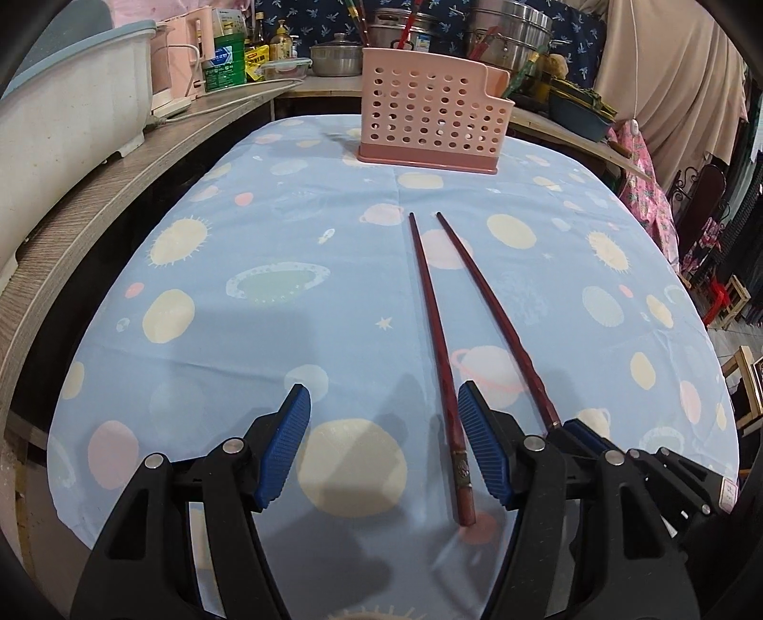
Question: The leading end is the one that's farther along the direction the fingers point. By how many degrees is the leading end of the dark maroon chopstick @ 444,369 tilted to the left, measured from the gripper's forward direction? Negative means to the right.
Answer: 4

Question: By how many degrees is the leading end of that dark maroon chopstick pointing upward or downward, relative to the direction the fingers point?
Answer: Upward by 37°

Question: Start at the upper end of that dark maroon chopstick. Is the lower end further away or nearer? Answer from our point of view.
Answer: Nearer

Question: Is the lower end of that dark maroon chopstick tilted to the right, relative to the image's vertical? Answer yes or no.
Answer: Yes

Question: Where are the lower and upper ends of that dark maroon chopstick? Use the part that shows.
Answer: 467,526 and 410,213

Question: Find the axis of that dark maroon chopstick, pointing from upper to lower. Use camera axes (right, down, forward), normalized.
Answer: [0.06, 0.79, -0.61]

